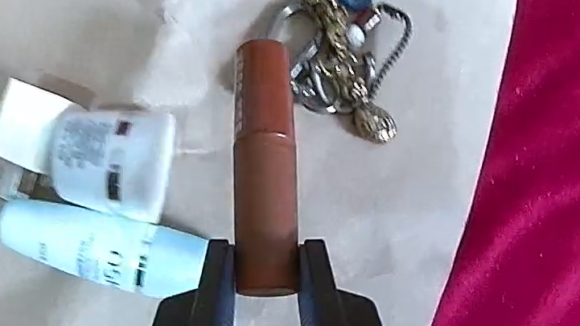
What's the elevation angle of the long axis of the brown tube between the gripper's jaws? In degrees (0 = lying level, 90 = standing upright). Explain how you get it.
Ends: upper 260,40; lower 267,297
Axis, lower to upper (right, down, forward): [-0.04, -0.95, 0.30]
Up: [0.06, -0.11, -0.99]
Result: 11°.
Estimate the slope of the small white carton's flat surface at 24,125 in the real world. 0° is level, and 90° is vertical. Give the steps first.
Normal (right, down, forward): [0.06, -0.06, -1.00]
Up: [0.06, -0.11, -0.99]
Result: 3°.
